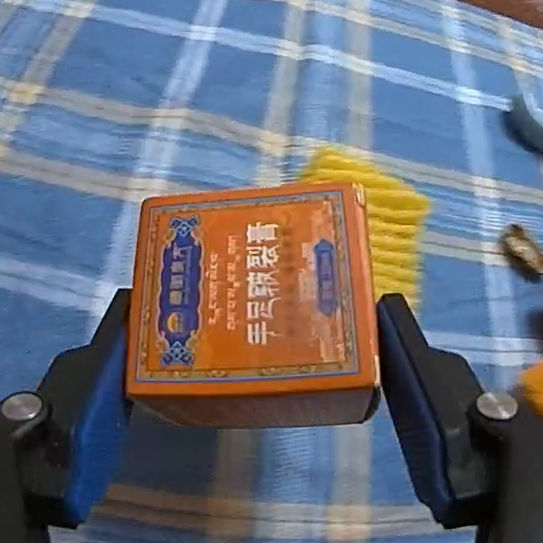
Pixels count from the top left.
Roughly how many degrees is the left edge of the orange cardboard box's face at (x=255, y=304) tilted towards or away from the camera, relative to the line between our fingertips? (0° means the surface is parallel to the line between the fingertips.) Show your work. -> Normal (right, down, forward): (-0.09, -0.41, -0.91)
Line between the fingertips: (1.00, 0.00, 0.02)
Result: Away by 7°.
